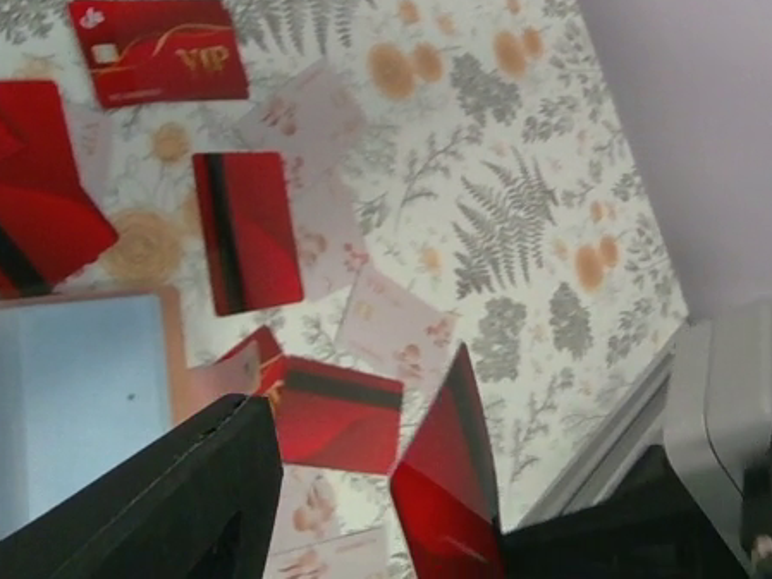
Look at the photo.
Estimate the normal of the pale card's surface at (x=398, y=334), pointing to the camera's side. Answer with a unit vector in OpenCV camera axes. x=0.67, y=-0.13, z=-0.73
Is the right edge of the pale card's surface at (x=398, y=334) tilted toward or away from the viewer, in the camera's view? Away.
